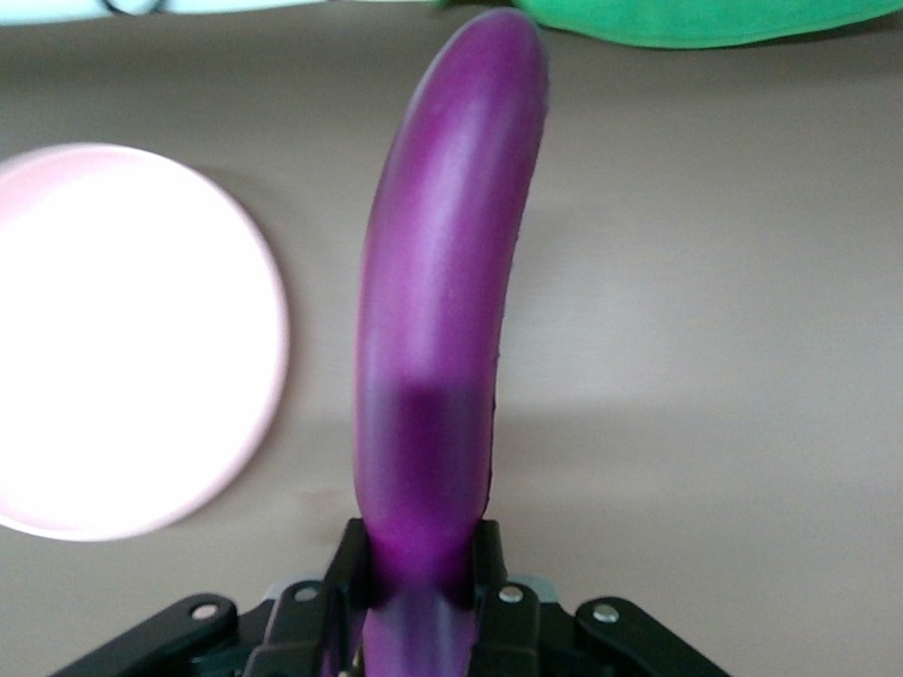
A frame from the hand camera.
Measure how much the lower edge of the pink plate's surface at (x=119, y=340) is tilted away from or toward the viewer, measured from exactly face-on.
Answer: 5° toward.
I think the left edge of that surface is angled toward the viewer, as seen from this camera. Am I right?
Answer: No.
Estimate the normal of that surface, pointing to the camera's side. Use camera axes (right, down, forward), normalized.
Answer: [-0.08, -0.08, -0.99]
